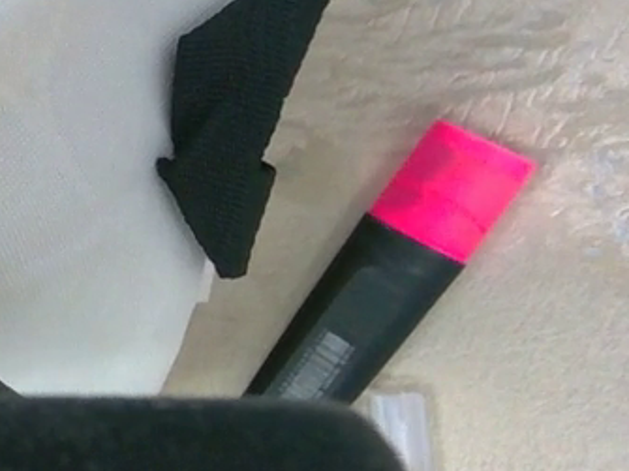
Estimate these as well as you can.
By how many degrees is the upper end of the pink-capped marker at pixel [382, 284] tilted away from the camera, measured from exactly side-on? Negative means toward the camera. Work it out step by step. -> Ends: upper [491, 140]; lower [281, 417]
Axis, lower to upper (right, down, forward): (0.53, -0.84, -0.11)
Result: -7
